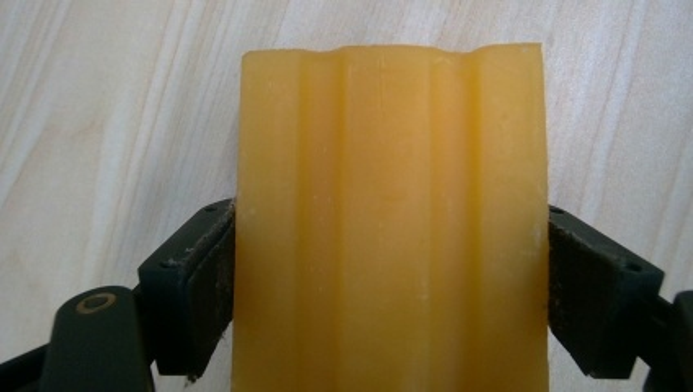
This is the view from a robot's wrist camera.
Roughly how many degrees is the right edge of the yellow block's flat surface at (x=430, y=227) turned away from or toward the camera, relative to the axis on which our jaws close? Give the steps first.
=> Normal (right, down, forward): x=0.04, y=-0.01, z=-1.00
Line between the fingertips: x=1.00, y=0.00, z=0.00
Result: Away from the camera by 2 deg.
